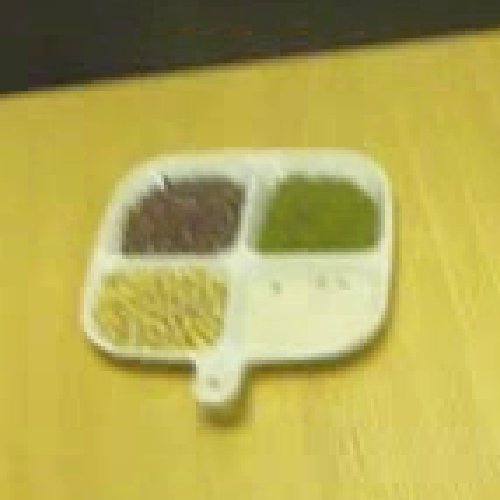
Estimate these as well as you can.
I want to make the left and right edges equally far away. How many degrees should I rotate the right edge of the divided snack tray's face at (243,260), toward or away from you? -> Turn it 6 deg away from me.
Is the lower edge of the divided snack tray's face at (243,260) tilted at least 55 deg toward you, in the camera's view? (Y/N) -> N
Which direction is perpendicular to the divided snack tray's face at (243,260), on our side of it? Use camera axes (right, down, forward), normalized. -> x=-0.06, y=-0.72, z=-0.69
